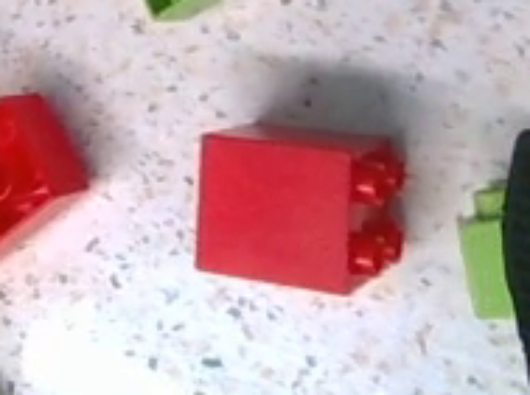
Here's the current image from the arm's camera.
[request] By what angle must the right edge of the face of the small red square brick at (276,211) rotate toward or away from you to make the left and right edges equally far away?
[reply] turn it away from me by 22°
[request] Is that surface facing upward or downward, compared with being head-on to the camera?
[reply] down
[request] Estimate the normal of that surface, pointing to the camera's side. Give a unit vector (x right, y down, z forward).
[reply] (-0.38, 0.15, -0.91)
